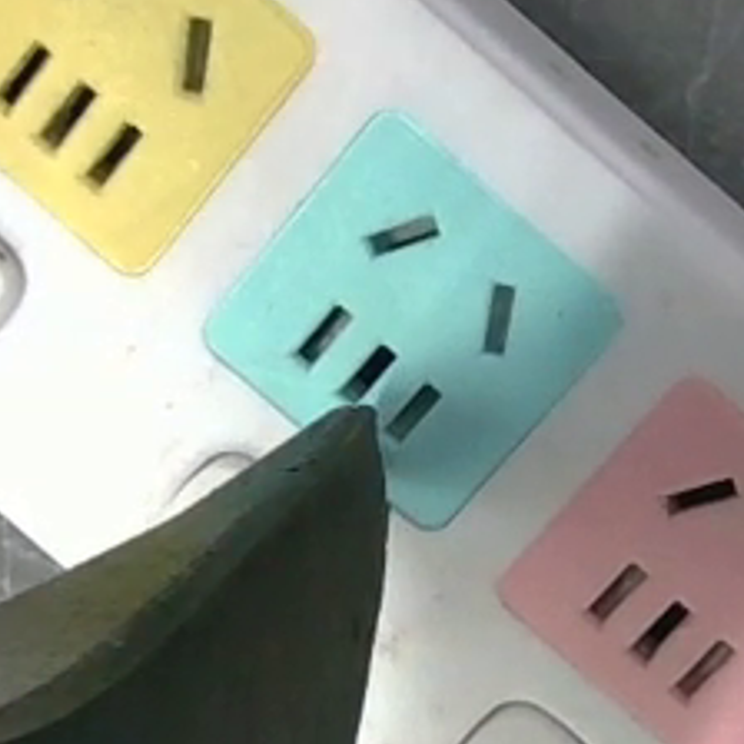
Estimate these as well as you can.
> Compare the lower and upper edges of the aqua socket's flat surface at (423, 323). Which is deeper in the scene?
lower
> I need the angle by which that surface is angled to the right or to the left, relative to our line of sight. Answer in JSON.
{"direction": "left", "degrees": 16}
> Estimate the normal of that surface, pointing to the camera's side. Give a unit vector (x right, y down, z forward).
(-0.30, 0.22, -0.93)
